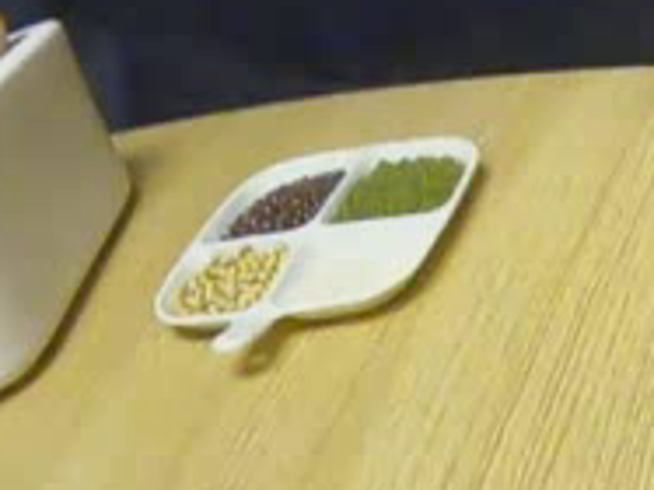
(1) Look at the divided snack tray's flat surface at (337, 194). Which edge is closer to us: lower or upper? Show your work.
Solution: Normal (right, down, forward): [-0.35, -0.78, -0.53]
Result: Lower.
